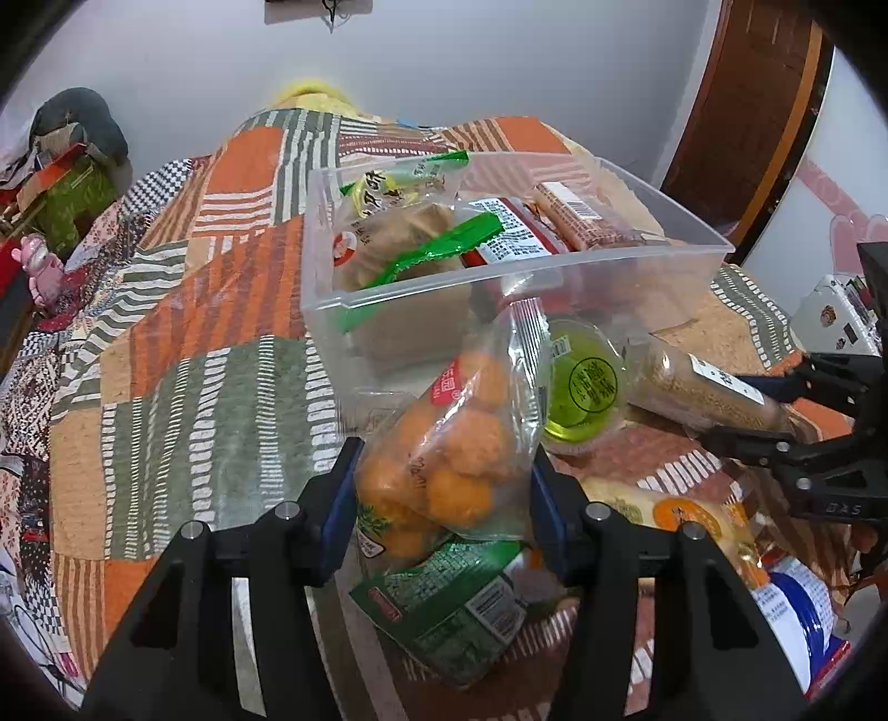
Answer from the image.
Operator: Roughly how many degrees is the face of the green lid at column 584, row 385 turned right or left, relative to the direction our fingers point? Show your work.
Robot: Normal (right, down, forward): (-0.64, 0.10, -0.77)
Fingers: (-0.01, -0.27, 0.96)
Result: left by 40°
